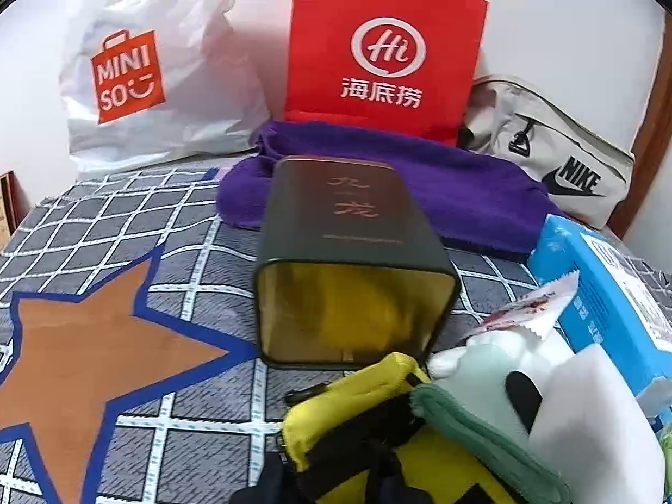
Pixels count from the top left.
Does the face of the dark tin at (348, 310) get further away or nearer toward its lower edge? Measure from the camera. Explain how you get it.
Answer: Normal (right, down, forward): x=0.07, y=0.57, z=-0.82
Result: Further away.
